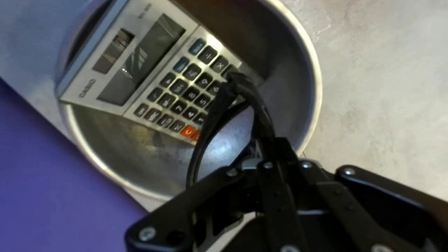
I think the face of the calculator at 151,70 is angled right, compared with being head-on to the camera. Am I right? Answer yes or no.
yes
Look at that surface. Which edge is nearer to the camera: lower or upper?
upper
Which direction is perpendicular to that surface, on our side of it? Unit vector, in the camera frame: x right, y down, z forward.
x=0.39, y=0.74, z=-0.55
